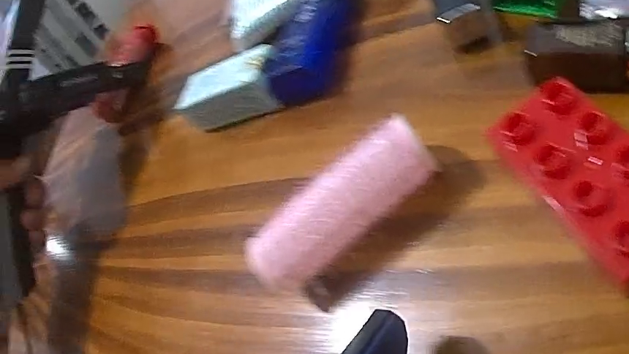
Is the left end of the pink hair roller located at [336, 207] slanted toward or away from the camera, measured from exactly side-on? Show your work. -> Ends: left [260, 281]; right [418, 137]
Axis, right to left (right, down, forward): (-0.75, 0.64, 0.17)
Result: away from the camera
